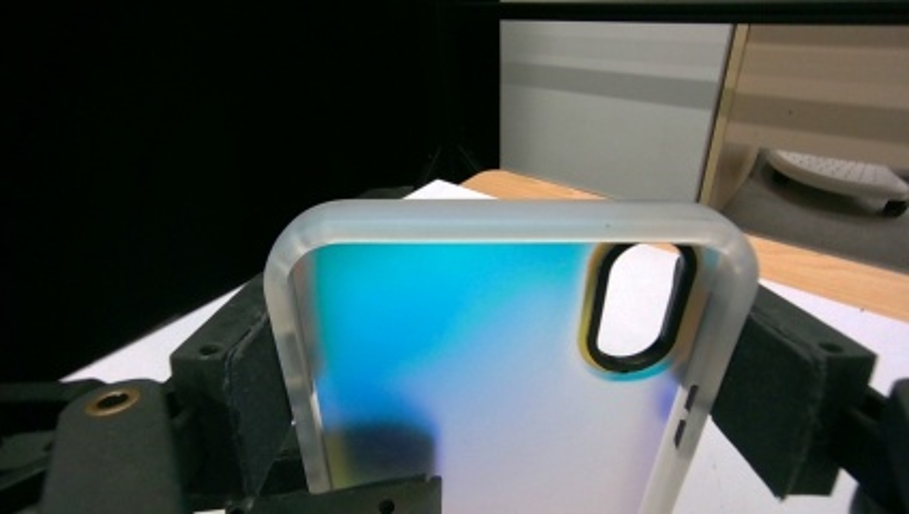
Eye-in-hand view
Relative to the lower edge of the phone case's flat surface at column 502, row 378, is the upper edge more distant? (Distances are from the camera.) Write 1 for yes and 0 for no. 0
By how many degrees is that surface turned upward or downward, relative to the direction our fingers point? downward by 7°
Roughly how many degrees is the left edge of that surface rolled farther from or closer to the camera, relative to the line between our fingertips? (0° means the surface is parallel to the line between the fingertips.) closer to the camera by 3°
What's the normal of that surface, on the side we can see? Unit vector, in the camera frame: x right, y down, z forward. [0.05, 0.43, -0.90]
